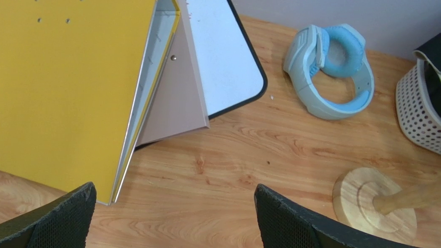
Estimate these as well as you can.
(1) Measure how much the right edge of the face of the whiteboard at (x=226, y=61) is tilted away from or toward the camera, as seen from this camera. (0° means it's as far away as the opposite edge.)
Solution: 8° toward.
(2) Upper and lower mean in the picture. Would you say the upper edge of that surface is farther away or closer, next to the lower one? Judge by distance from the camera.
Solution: Farther away.
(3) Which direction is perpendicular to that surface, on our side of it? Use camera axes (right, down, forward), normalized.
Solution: [-0.13, -0.22, -0.97]
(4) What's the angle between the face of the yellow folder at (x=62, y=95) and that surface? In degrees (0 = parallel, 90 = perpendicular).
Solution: 3°.
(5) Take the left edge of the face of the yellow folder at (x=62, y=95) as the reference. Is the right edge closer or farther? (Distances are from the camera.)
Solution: Closer.
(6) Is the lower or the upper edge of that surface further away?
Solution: Upper.
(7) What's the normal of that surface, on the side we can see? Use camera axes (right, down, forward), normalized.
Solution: [-0.18, -0.20, -0.96]
